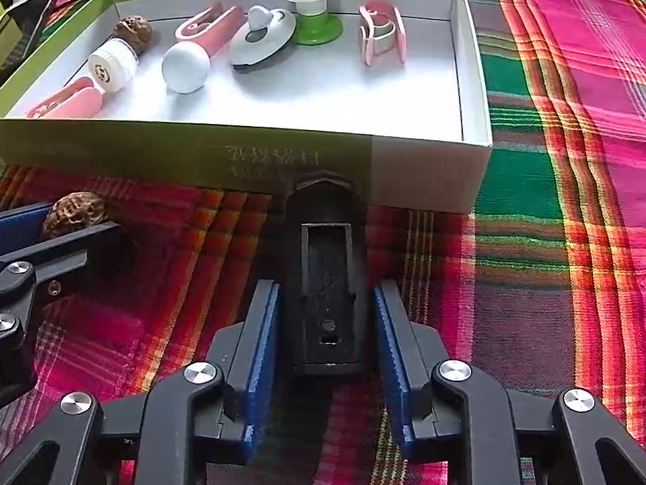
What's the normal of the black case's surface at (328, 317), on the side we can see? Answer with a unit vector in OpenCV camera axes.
x=0.00, y=-0.38, z=-0.93

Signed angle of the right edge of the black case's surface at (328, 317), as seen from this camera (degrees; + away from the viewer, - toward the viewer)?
1

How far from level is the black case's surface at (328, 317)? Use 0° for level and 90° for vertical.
11°

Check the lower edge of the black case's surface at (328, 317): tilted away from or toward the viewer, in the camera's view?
toward

